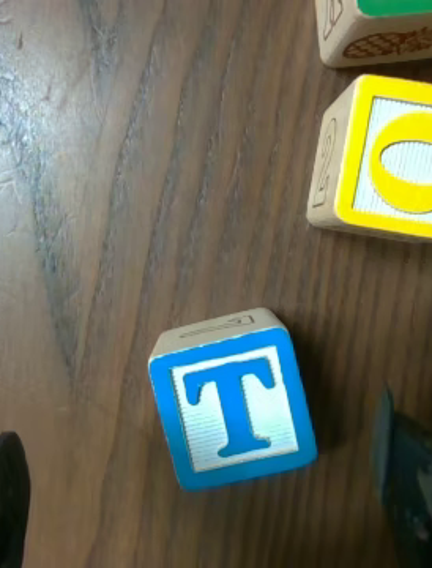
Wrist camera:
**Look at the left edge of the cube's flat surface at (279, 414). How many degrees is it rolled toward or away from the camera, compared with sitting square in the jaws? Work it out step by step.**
Normal (right, down, forward): [-0.01, 0.08, -1.00]
Line between the fingertips: [1.00, 0.01, 0.05]
Result: 3° away from the camera

